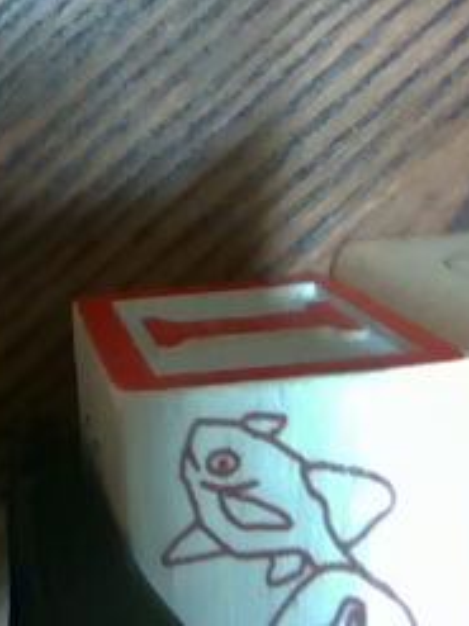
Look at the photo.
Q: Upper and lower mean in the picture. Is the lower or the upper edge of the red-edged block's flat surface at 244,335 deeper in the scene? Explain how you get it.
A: Normal (right, down, forward): x=-0.03, y=-0.95, z=-0.31
Result: the upper edge
